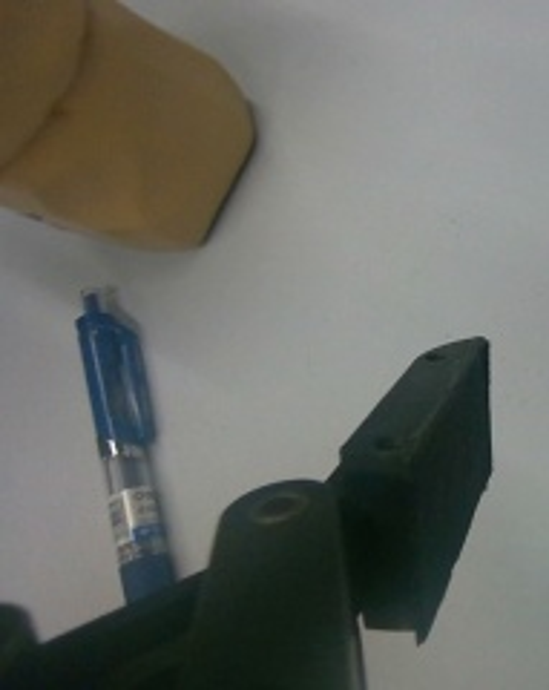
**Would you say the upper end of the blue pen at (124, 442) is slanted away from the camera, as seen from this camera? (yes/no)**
Yes.

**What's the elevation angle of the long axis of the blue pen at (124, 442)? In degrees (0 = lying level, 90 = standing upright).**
1 degree.

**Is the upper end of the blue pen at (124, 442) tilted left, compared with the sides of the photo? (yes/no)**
Yes.

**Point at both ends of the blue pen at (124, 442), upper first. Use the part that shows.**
(102, 290) and (147, 597)

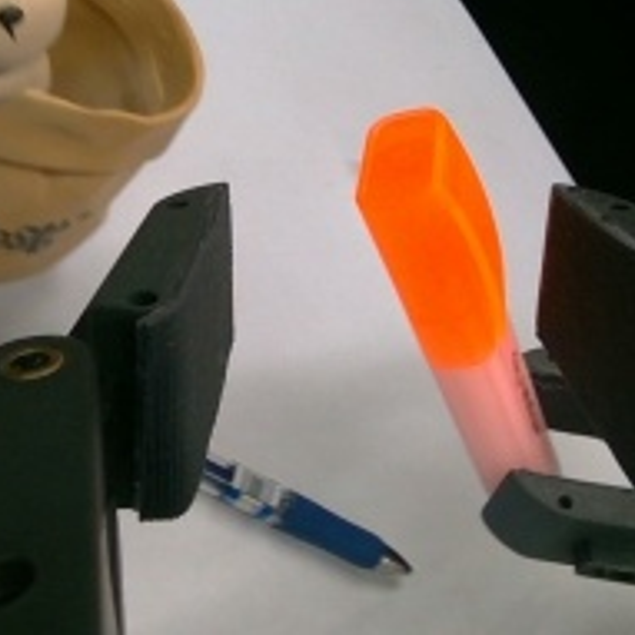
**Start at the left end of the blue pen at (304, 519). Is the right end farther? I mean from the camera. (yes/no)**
Yes.

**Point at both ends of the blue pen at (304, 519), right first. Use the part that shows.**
(410, 571) and (203, 468)

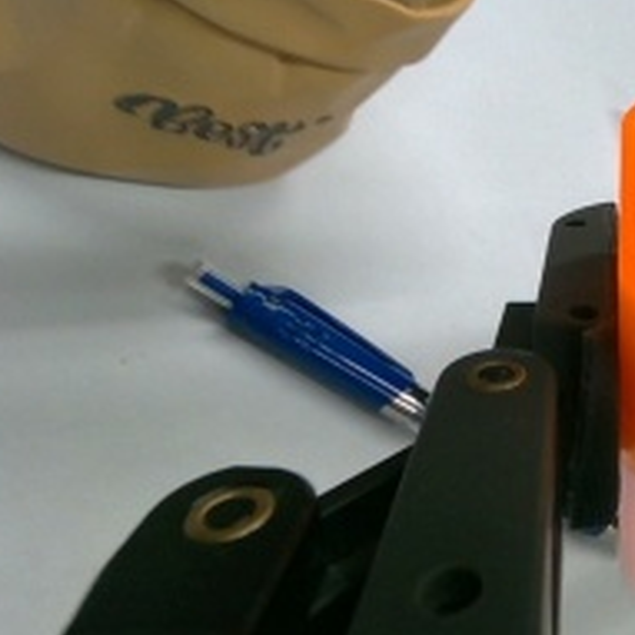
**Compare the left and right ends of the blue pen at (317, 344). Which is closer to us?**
Left.

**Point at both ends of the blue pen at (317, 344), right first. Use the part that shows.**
(428, 412) and (196, 270)

